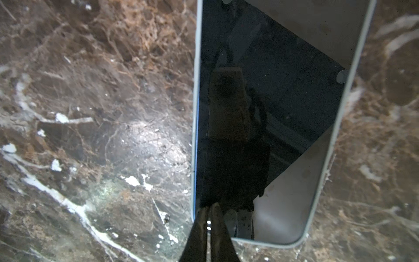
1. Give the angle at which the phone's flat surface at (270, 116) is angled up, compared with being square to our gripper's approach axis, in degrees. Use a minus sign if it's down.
11
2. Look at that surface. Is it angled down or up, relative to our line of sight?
down
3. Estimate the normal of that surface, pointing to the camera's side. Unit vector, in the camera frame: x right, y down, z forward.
[-0.09, 0.27, -0.96]
